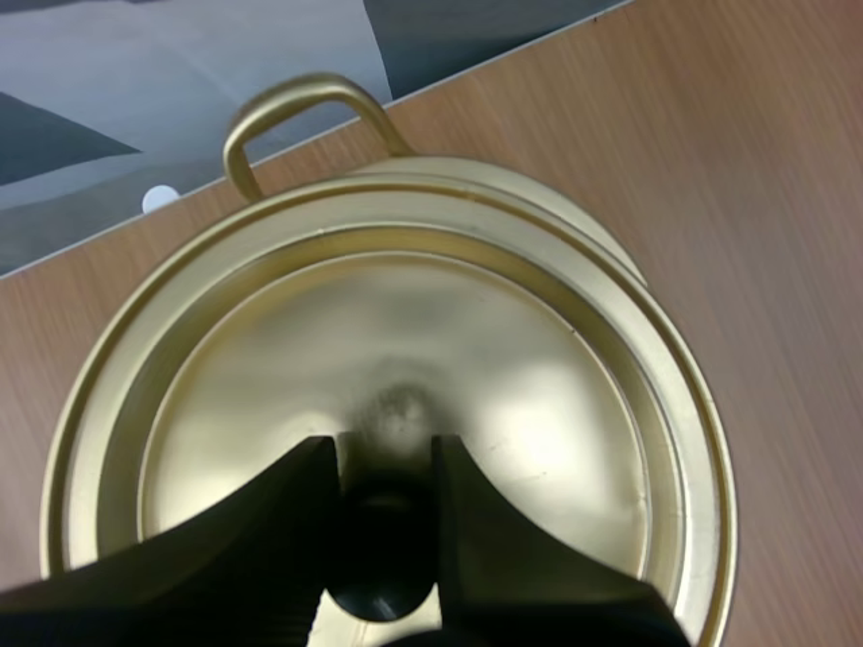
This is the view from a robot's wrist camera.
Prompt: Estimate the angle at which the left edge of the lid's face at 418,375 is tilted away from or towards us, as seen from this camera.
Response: 4° away

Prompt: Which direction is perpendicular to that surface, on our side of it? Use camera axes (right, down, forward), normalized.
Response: x=-0.04, y=-0.02, z=-1.00

